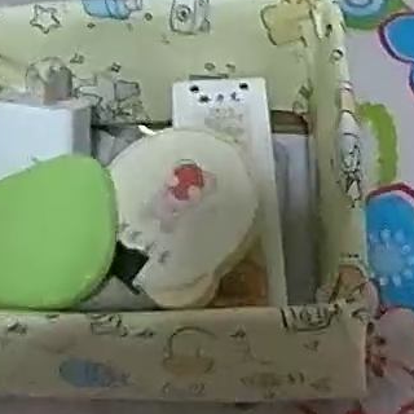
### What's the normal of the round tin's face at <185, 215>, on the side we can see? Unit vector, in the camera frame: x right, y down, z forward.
x=-0.29, y=-0.44, z=-0.85

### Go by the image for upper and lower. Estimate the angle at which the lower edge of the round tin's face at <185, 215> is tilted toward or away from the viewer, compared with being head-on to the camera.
27 degrees toward

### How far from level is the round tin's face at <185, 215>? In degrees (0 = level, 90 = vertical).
13 degrees

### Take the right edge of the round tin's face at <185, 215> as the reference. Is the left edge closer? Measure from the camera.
No

